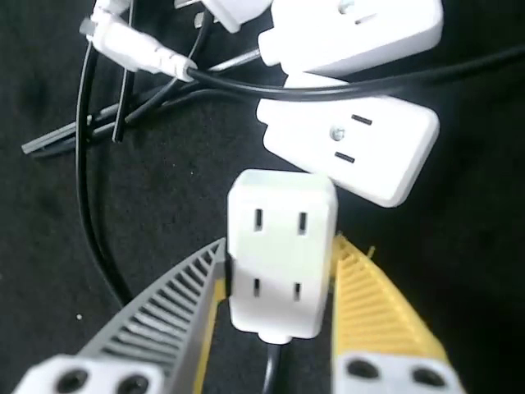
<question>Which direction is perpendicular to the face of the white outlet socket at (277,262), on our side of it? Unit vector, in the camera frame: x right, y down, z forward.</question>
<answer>(-0.14, 0.28, -0.95)</answer>
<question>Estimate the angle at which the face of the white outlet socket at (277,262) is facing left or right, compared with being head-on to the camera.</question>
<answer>Left by 7°</answer>
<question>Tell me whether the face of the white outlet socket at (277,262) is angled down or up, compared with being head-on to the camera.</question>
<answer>Down</answer>
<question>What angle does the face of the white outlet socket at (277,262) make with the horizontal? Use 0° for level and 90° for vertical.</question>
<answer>18°</answer>
